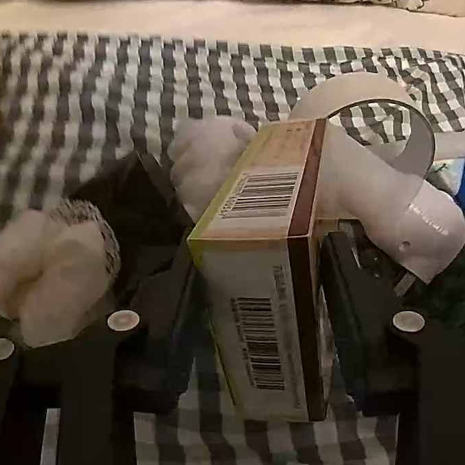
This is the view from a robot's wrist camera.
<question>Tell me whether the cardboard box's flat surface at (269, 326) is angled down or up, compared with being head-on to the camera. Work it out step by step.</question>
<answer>Normal (right, down, forward): (-0.21, 0.53, -0.82)
Result: down</answer>
